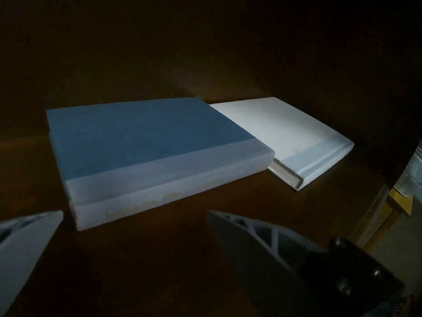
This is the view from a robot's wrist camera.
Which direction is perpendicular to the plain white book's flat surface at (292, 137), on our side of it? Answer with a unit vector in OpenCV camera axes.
(0.30, -0.78, -0.55)
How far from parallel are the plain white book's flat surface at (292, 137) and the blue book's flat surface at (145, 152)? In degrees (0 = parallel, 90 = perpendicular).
1°
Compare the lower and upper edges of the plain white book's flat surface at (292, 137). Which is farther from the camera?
the upper edge
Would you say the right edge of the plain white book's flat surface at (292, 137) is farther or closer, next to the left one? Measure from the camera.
farther
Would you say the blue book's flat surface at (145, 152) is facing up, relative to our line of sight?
yes
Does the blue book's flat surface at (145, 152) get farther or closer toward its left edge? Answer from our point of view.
closer
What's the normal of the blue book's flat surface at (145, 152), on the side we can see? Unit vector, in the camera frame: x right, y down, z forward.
(0.32, -0.77, -0.55)
